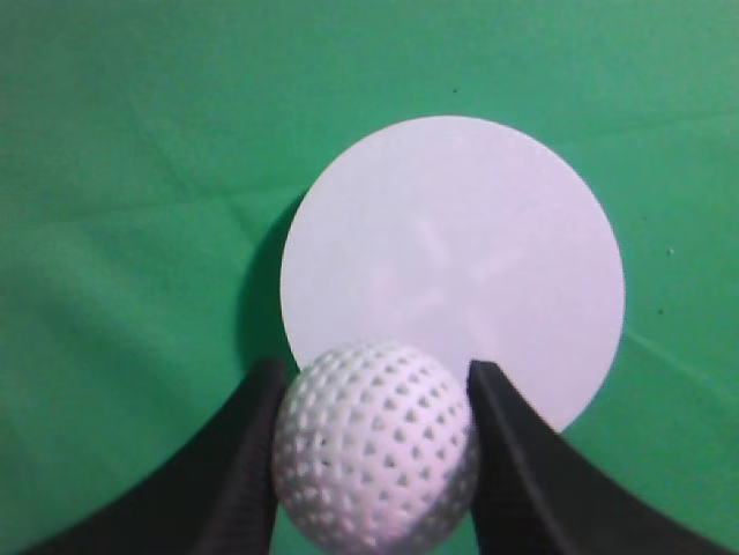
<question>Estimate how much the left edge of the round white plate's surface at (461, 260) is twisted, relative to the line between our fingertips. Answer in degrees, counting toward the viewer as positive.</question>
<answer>1</answer>
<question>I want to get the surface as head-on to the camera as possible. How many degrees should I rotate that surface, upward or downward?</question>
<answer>turn it downward by 6°</answer>
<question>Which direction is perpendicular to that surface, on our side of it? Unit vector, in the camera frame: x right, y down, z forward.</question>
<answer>x=0.02, y=-0.08, z=-1.00</answer>
